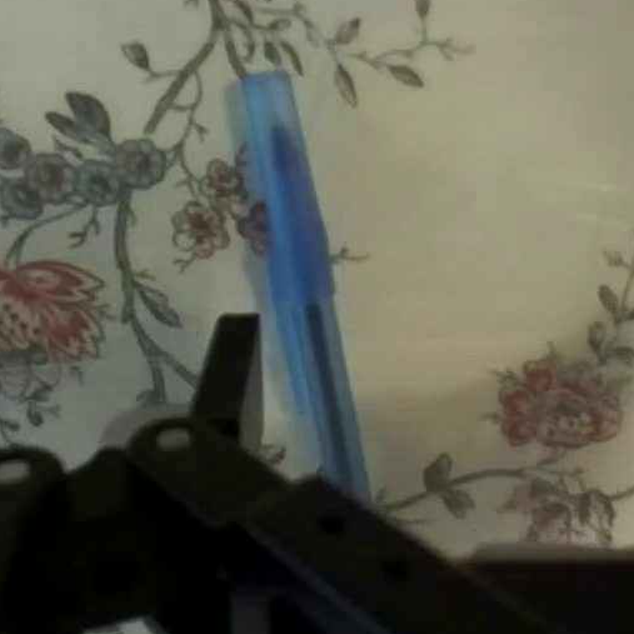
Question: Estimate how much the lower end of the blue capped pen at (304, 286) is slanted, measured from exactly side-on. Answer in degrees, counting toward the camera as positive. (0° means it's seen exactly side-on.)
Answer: -22

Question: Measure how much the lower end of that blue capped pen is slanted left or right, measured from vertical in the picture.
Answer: 10° right.

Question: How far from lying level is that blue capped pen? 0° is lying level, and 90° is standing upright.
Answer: 2°.

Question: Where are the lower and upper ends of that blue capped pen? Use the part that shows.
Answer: (344, 506) and (265, 72)

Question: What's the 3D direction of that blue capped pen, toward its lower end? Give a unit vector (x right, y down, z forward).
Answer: x=0.16, y=0.91, z=0.38

